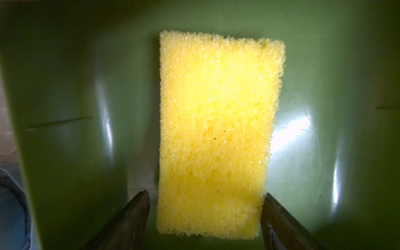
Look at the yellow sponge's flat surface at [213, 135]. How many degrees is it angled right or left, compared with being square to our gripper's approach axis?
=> 1 degree left
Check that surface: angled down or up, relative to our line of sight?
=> down
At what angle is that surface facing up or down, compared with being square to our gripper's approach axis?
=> 23 degrees up
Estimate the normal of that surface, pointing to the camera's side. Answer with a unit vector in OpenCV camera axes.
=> [-0.03, 0.10, -0.99]
